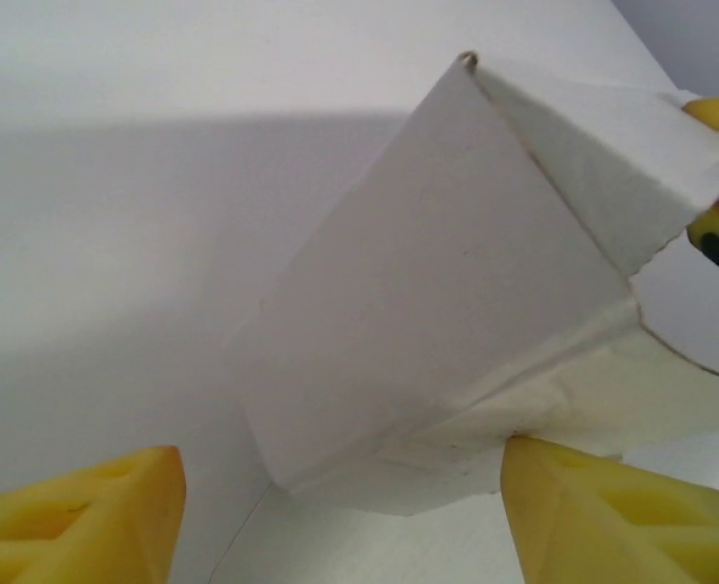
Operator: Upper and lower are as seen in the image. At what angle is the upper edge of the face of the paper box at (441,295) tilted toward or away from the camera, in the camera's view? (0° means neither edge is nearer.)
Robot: 5° toward.
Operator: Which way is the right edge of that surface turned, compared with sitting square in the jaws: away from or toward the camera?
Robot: Toward.
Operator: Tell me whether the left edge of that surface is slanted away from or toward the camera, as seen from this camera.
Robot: Away.
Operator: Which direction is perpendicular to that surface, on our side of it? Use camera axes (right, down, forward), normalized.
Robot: [-0.67, 0.07, -0.74]
